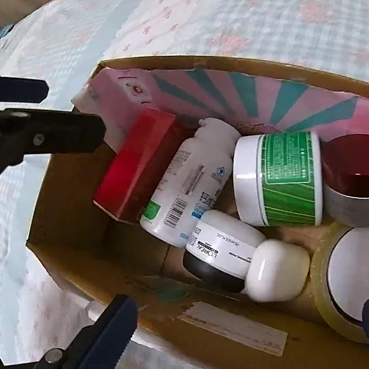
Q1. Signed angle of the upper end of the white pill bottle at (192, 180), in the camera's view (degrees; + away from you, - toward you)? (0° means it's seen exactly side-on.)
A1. 12

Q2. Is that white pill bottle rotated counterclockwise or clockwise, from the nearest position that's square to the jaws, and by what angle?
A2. clockwise by 29°

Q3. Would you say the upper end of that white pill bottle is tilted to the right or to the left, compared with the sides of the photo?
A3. to the right

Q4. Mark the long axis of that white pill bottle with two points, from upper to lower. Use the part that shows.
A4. (227, 123) and (160, 238)

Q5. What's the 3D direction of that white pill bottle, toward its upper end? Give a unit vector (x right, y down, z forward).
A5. x=0.49, y=-0.86, z=0.16

